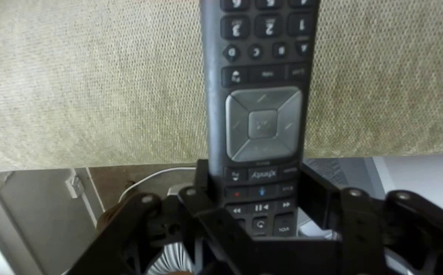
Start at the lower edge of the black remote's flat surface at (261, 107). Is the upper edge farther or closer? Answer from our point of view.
closer
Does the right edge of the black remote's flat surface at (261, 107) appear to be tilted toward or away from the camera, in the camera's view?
away
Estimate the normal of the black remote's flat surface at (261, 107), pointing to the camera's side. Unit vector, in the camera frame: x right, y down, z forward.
(0.18, 0.34, -0.92)
